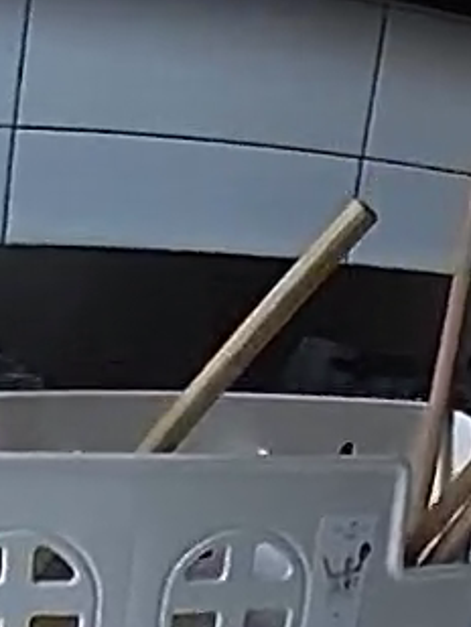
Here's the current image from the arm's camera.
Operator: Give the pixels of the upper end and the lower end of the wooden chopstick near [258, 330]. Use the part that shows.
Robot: [370, 207] and [149, 456]
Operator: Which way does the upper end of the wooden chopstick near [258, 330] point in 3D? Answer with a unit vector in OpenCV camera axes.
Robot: (0.62, -0.74, -0.27)
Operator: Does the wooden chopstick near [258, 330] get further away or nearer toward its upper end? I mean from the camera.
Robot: Nearer.
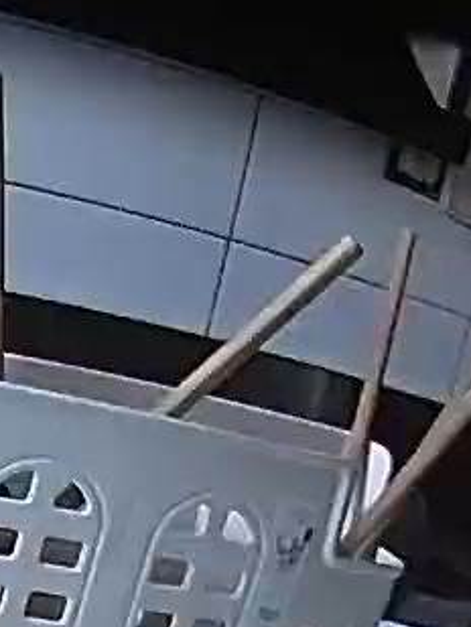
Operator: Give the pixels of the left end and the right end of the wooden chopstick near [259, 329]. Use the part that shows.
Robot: [161, 417] and [357, 242]
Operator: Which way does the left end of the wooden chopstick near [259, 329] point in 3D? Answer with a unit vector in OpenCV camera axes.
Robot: (-0.74, 0.67, 0.11)
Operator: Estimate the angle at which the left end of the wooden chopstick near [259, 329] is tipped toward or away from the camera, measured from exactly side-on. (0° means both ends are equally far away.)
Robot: 6° away from the camera.
